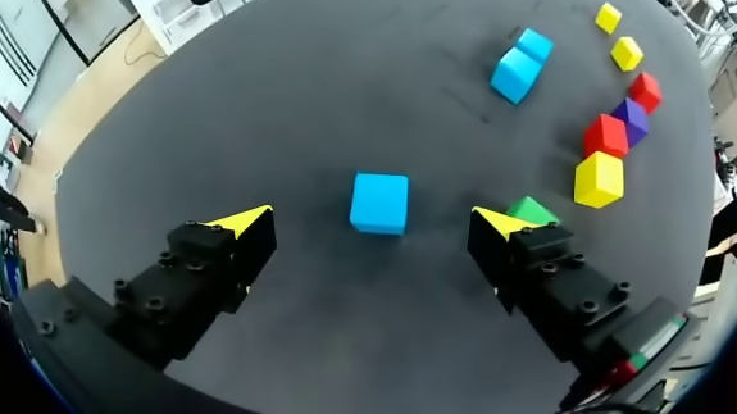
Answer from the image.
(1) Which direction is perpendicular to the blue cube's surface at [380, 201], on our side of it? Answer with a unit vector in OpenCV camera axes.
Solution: [-0.08, -0.24, -0.97]
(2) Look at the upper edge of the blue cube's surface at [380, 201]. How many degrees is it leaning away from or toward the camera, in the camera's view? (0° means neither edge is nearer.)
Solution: away by 15 degrees
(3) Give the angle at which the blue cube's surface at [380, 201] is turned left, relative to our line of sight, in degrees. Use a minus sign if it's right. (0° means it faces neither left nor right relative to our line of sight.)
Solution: 3
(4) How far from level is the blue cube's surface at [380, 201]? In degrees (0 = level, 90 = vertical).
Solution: 0 degrees
